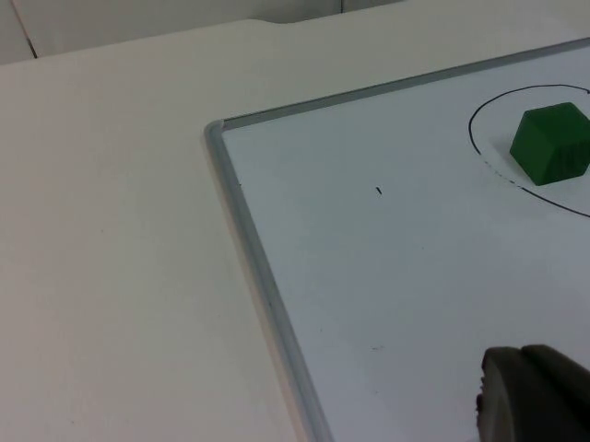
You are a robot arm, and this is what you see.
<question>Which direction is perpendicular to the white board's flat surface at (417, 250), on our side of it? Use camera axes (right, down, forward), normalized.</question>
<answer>(-0.03, -0.67, -0.74)</answer>
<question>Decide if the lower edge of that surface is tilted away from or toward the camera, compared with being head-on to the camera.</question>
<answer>Toward the camera.</answer>
